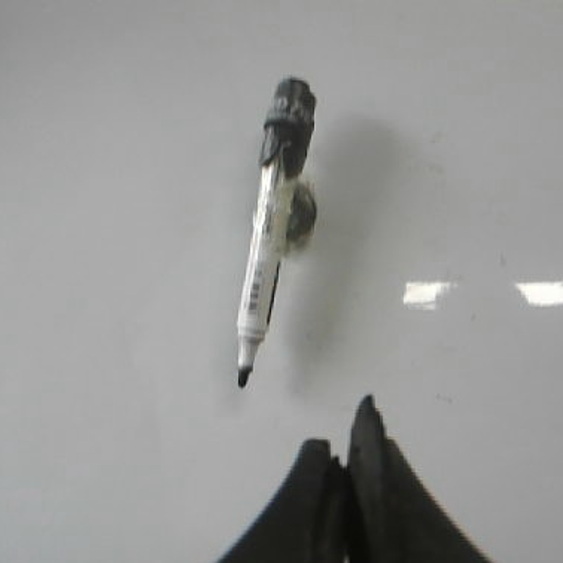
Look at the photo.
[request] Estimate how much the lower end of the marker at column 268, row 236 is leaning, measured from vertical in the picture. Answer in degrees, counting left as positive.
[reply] 11
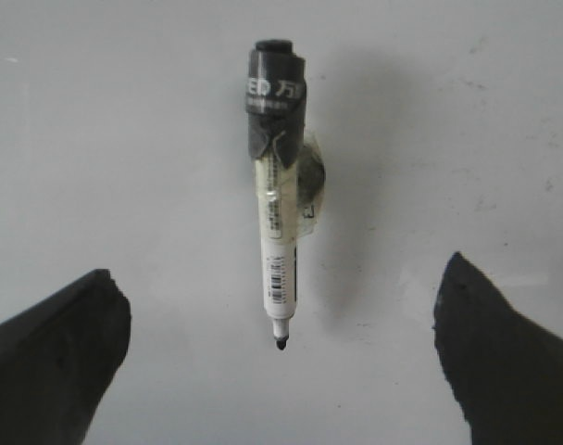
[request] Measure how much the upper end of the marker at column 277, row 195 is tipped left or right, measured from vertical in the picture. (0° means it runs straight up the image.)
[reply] 2° left.
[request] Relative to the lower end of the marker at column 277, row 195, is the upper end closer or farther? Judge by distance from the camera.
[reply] Closer.
